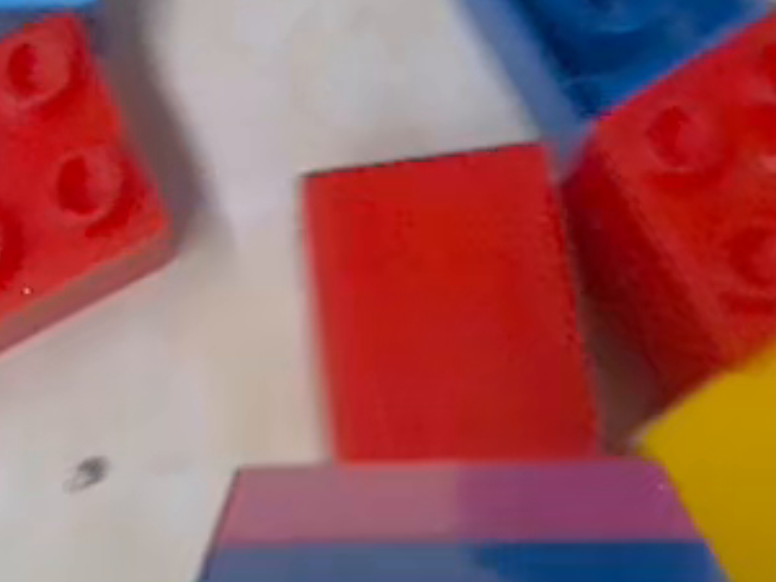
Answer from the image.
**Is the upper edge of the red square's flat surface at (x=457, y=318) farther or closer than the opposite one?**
Farther

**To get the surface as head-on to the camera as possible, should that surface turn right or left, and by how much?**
Turn it left by 5°

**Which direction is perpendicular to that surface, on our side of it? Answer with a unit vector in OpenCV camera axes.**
x=0.05, y=-0.20, z=-0.98

